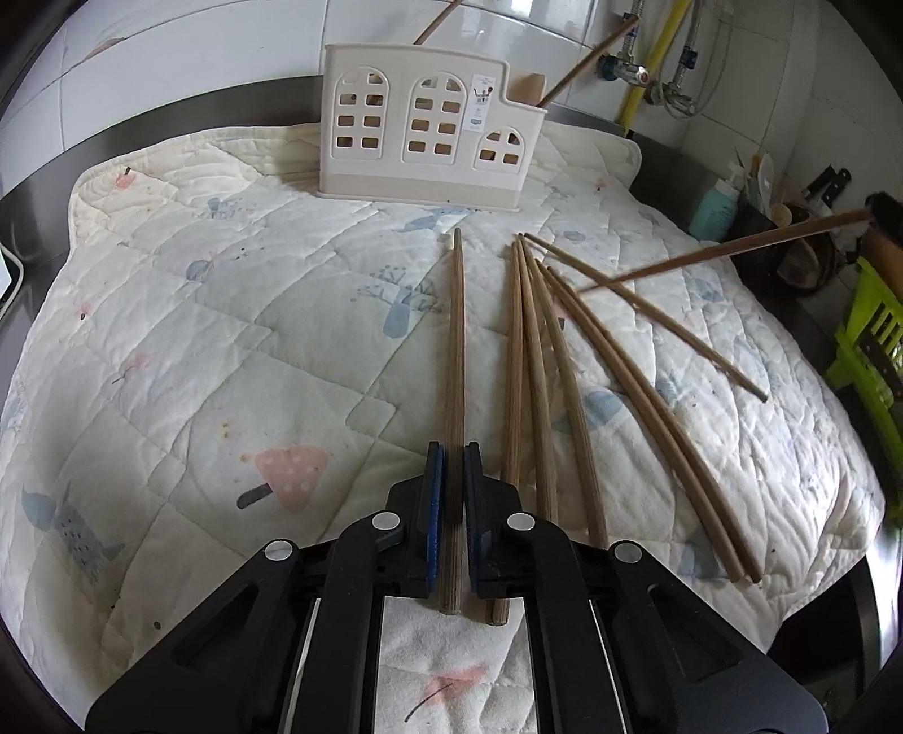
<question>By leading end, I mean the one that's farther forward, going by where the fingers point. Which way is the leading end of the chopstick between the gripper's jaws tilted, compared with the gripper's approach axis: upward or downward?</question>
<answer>Upward</answer>
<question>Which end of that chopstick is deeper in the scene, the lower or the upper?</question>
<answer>The upper end</answer>
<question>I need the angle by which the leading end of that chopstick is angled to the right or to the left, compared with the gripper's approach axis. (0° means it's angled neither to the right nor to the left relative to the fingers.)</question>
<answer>To the right by 1°</answer>
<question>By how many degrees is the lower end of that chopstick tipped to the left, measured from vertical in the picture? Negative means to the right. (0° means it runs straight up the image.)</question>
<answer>1</answer>
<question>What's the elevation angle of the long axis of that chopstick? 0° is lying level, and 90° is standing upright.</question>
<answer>1°</answer>
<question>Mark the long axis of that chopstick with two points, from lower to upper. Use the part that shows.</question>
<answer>(451, 614) and (458, 227)</answer>
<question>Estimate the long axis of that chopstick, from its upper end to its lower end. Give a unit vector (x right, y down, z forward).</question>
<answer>[-0.02, 0.74, -0.68]</answer>
